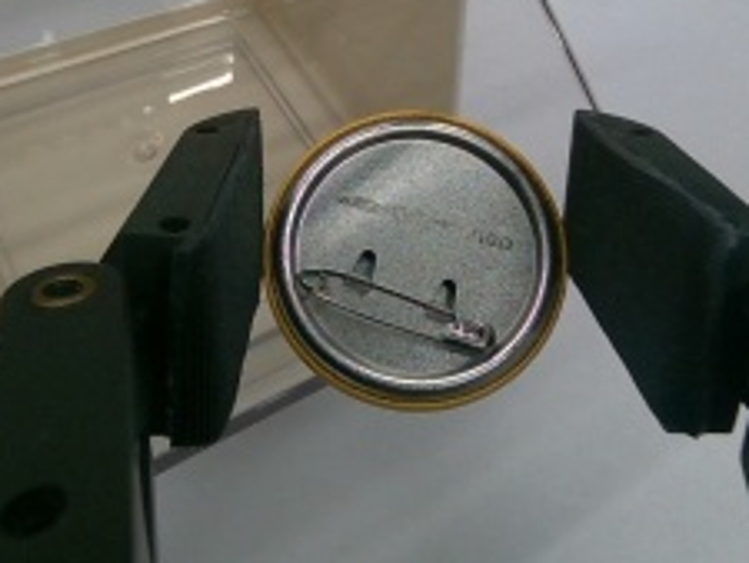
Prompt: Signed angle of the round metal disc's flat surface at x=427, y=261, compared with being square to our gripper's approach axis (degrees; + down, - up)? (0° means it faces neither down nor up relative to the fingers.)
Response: -36

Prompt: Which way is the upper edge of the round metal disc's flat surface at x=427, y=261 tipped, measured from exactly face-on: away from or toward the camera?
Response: away from the camera

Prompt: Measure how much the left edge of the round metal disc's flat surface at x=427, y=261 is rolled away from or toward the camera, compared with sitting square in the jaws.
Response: toward the camera by 1 degree

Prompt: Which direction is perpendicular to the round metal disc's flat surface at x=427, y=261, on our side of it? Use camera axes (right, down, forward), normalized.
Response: (0.03, -0.16, -0.99)

